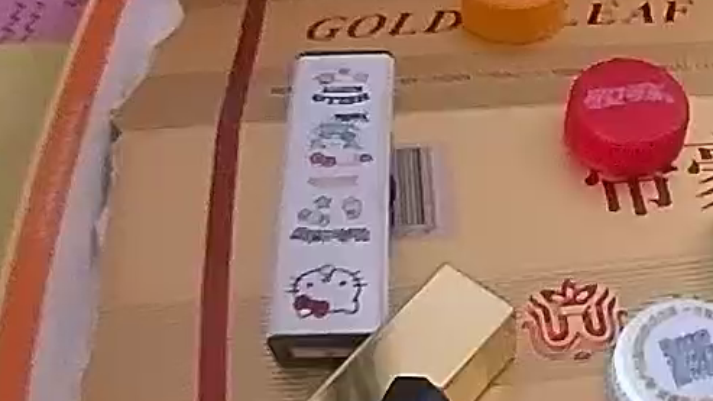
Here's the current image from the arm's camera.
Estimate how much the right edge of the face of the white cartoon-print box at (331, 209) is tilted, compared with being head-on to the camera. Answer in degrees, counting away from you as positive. -7
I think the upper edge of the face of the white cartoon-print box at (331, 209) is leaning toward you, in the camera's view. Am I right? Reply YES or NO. NO
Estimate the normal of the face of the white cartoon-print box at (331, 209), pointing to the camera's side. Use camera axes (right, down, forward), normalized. (-0.08, -0.59, -0.80)
